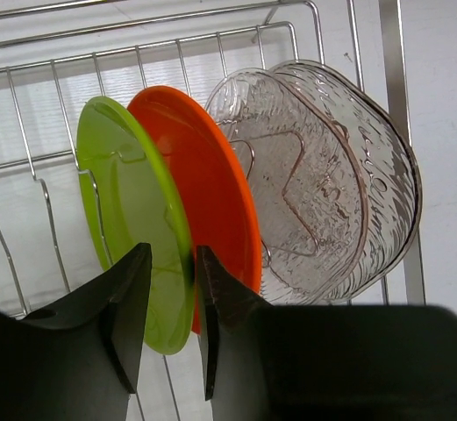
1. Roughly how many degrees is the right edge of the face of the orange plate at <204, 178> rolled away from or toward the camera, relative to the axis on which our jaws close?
52 degrees toward.
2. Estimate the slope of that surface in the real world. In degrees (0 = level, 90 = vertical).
63 degrees.
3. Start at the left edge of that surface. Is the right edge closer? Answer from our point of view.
Yes.
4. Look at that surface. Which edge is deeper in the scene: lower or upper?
Lower.
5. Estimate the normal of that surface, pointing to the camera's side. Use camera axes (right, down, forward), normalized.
x=-0.72, y=0.24, z=-0.65
